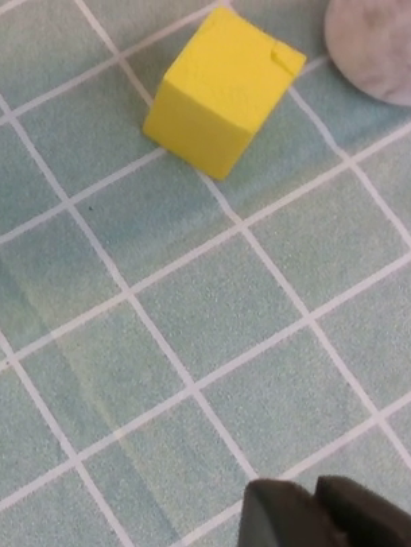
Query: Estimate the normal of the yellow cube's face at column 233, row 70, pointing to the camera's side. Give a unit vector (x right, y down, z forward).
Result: [0.25, -0.30, -0.92]
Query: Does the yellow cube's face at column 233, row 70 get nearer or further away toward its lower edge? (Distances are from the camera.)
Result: nearer
